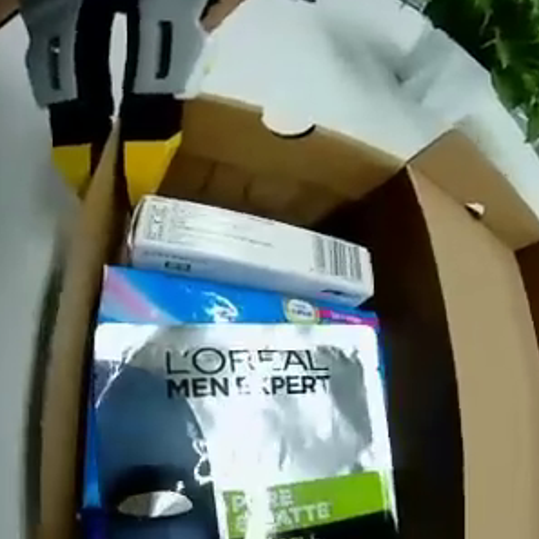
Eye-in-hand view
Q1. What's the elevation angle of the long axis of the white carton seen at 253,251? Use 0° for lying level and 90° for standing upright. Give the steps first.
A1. Ends: left 130,227; right 374,285
Axis, right to left (right, down, forward): (-0.92, -0.22, -0.34)
Up: (0.39, -0.48, -0.78)
Result: 0°

